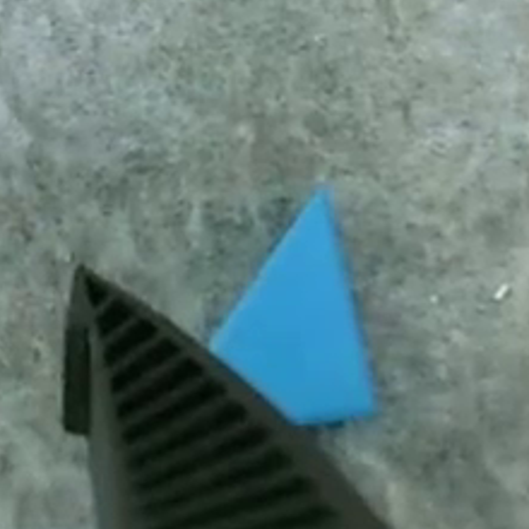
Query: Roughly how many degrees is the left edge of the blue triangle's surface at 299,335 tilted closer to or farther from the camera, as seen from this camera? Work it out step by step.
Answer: Normal (right, down, forward): x=0.11, y=-0.23, z=-0.97
Result: 8° closer
